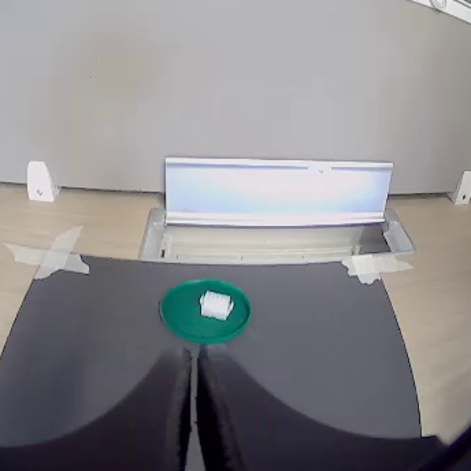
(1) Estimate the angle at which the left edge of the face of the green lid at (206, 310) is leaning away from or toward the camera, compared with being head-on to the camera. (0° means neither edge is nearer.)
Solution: toward by 1°
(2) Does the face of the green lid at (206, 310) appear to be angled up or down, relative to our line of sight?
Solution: up
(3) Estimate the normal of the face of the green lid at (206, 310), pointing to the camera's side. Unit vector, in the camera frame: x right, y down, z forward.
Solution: x=0.05, y=-0.78, z=-0.63
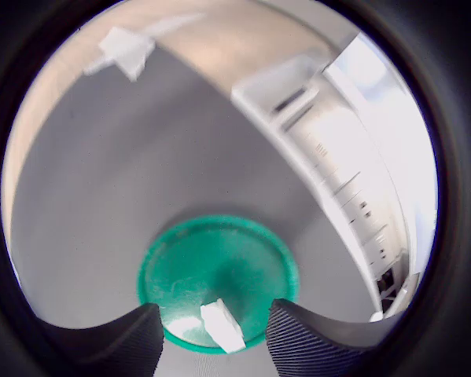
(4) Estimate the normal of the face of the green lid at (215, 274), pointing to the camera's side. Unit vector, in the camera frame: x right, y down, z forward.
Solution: x=0.13, y=-0.07, z=-0.99
